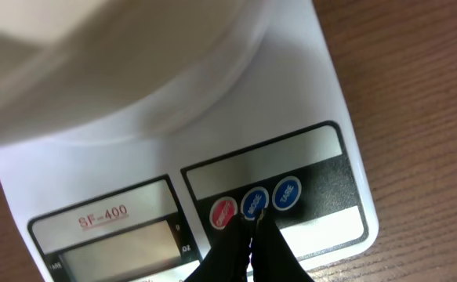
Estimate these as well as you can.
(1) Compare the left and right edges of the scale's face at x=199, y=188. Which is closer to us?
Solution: Right
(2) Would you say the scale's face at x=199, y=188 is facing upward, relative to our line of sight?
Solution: No
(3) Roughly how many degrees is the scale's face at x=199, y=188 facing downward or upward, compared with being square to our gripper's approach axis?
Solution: Up by 19°
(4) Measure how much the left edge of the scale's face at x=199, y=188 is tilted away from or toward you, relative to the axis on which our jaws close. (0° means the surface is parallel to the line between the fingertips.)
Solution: Away by 1°
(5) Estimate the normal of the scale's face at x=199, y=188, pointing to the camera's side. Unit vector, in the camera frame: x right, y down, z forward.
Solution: x=-0.11, y=0.12, z=-0.99
